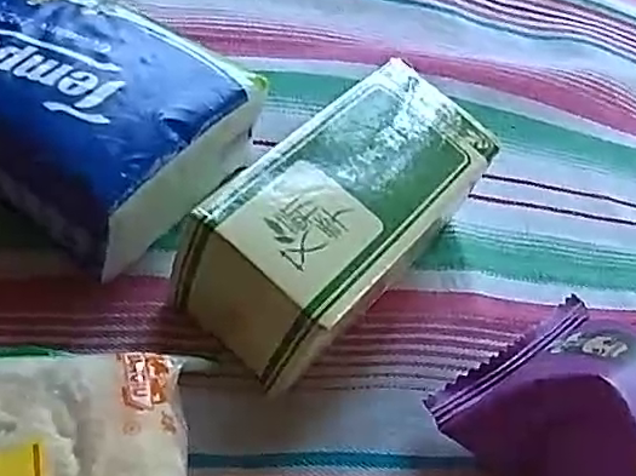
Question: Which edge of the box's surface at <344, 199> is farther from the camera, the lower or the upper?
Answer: the upper edge

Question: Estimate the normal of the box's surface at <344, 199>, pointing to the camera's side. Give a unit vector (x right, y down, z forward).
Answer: [0.29, -0.56, -0.78]

